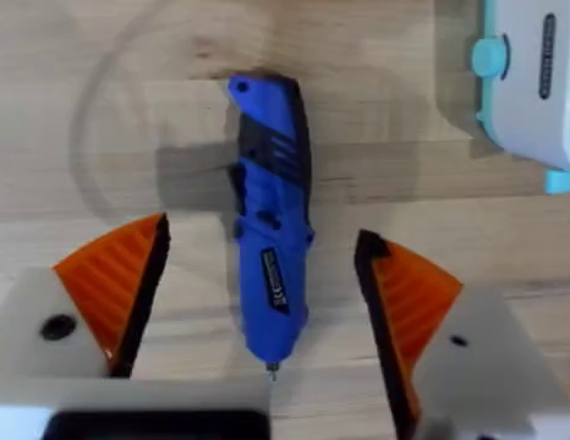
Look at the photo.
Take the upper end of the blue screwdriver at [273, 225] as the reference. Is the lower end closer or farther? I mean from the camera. farther
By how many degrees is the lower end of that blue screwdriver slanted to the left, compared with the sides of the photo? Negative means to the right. -1
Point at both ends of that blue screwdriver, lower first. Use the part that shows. [276, 379] and [270, 73]
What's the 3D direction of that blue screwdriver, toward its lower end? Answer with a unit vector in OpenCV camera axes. x=0.01, y=0.96, z=0.28
